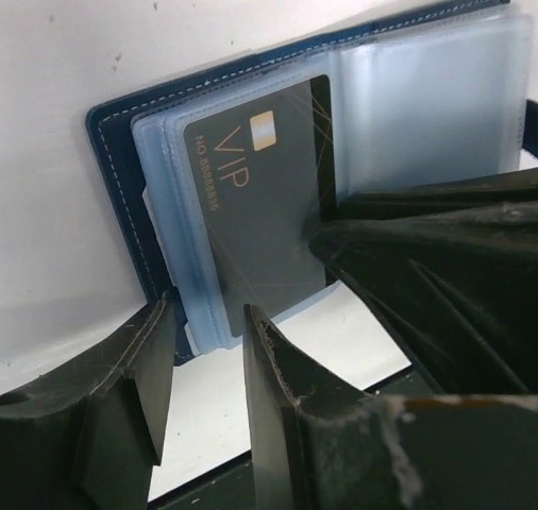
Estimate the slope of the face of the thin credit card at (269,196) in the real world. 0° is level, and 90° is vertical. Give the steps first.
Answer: Normal (right, down, forward): (0.57, 0.38, -0.72)
Up: (0.54, 0.43, -0.72)
Result: 3°
